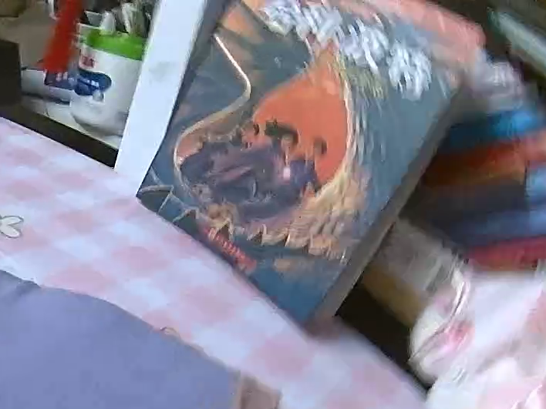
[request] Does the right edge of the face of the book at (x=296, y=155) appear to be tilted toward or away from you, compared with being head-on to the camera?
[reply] toward me
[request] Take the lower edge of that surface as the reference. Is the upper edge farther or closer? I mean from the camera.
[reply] farther
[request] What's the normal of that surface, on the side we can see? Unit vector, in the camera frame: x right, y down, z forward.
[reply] x=-0.41, y=-0.22, z=-0.88
